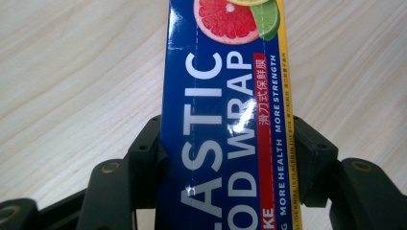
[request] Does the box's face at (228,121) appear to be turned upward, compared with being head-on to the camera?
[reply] yes
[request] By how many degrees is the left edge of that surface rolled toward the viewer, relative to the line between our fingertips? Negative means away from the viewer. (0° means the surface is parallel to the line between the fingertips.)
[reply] 1
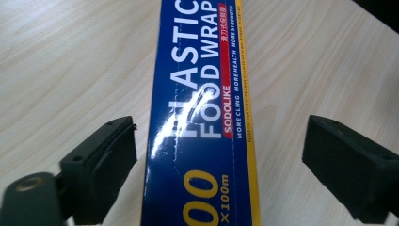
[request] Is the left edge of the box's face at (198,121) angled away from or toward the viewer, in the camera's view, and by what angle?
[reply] 7 deg toward the viewer
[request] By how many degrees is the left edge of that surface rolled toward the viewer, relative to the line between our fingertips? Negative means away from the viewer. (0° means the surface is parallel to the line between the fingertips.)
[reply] 7
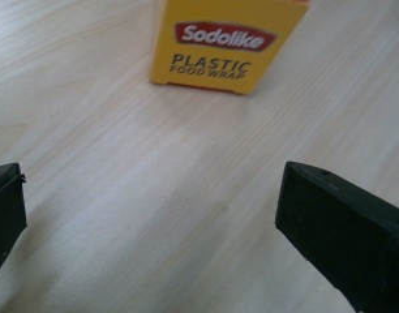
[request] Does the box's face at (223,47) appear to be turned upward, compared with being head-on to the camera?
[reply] no
